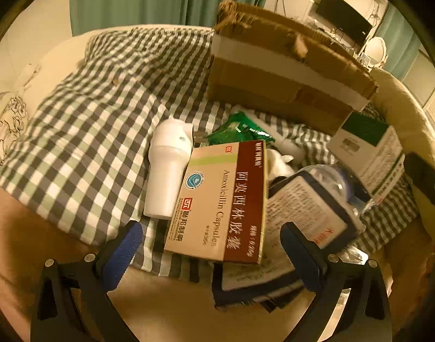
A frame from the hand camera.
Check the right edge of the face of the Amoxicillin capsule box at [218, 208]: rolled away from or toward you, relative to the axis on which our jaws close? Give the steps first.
Normal (right, down, forward): (-0.31, -0.57, -0.76)
Line between the fingertips: (1.00, 0.01, 0.05)
Result: Toward.
